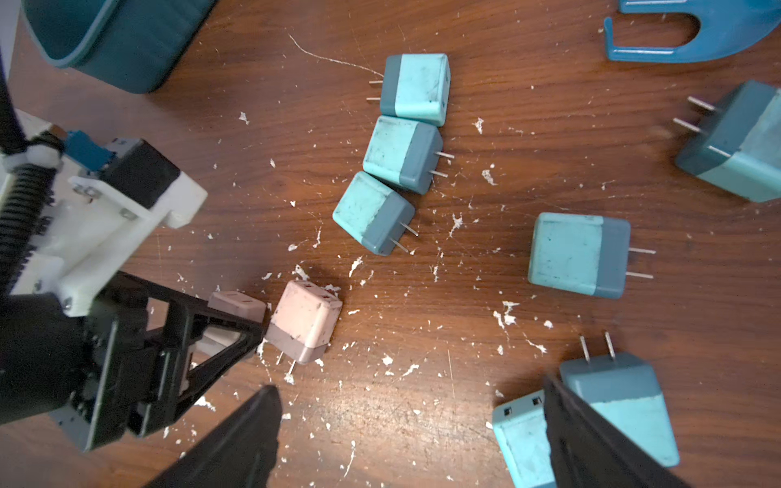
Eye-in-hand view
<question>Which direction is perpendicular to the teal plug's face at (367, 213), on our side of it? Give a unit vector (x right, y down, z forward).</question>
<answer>[-0.33, -0.13, -0.93]</answer>
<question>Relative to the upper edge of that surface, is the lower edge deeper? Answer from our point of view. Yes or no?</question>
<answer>No.</answer>
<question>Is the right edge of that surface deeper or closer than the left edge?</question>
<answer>Closer.</answer>
